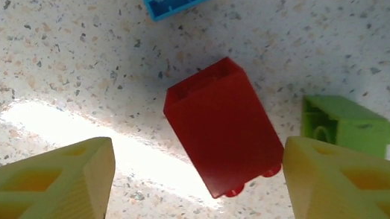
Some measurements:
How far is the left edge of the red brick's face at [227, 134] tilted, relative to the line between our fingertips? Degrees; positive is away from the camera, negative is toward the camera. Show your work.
Normal (right, down, forward): [0.02, 0.30, -0.95]
Line between the fingertips: [1.00, -0.01, -0.01]
Result: -2
